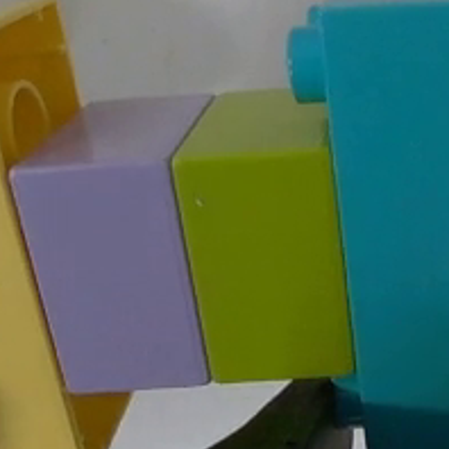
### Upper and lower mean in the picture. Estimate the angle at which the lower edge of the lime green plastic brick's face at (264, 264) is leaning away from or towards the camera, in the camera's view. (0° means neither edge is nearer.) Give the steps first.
Normal (right, down, forward): x=-0.25, y=0.36, z=-0.90
Result: away by 24 degrees

